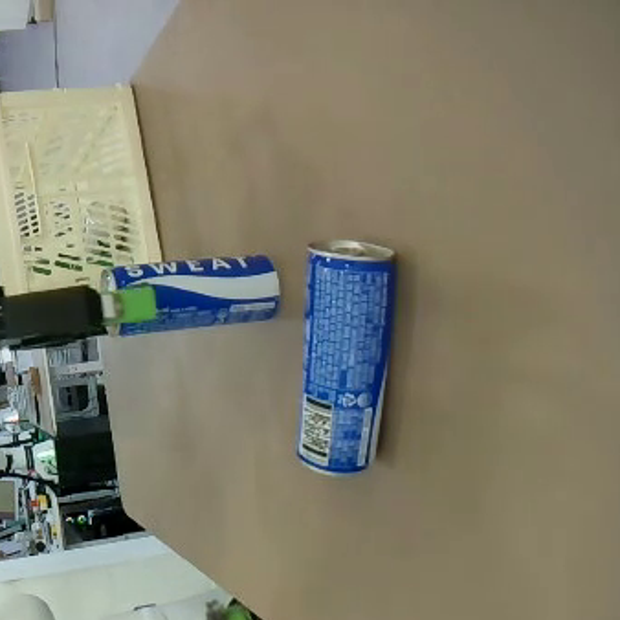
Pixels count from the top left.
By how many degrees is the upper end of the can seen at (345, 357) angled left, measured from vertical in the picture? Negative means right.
-6

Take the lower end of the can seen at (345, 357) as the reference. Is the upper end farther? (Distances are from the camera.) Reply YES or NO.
NO

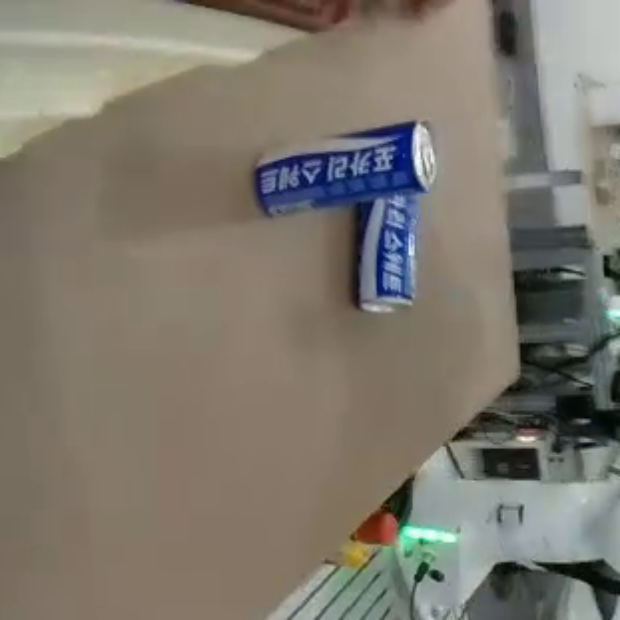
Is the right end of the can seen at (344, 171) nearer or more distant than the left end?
nearer

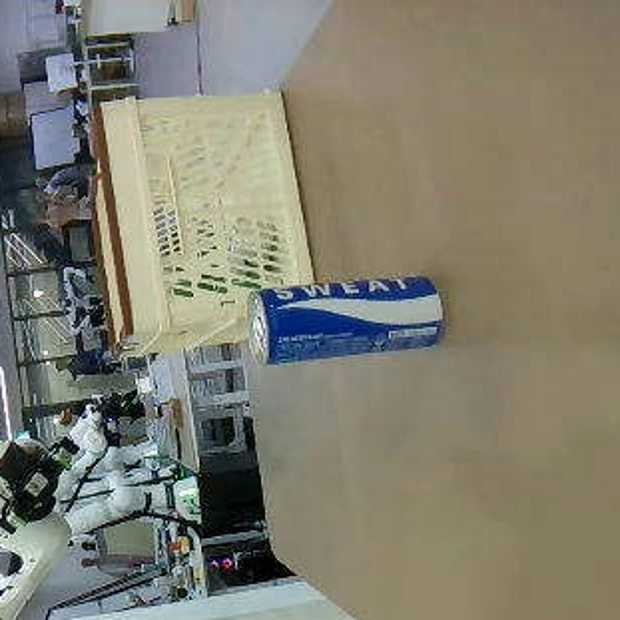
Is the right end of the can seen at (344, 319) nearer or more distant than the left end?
more distant

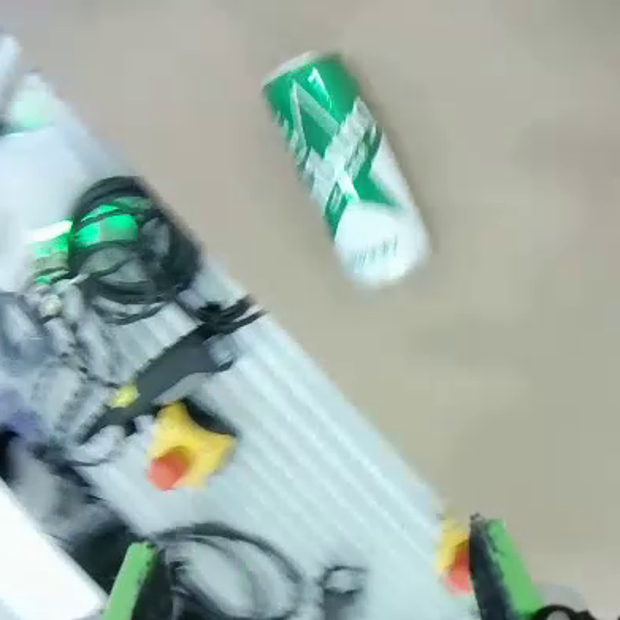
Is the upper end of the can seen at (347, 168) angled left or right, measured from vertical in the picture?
left

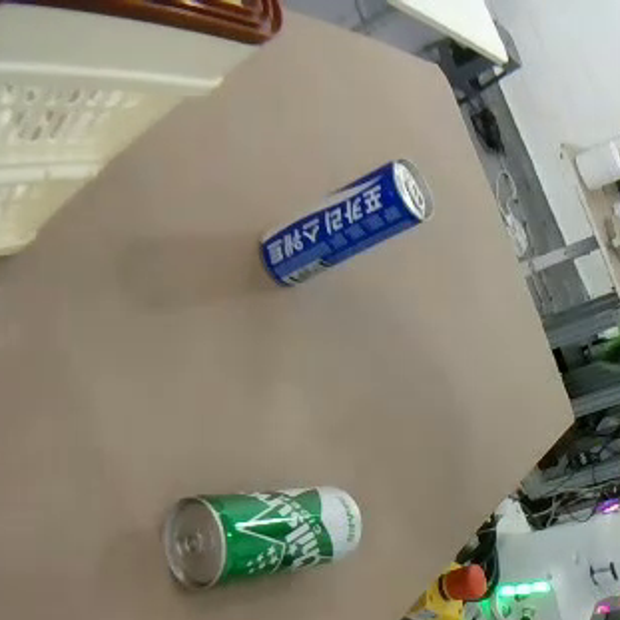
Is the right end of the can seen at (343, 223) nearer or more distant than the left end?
nearer

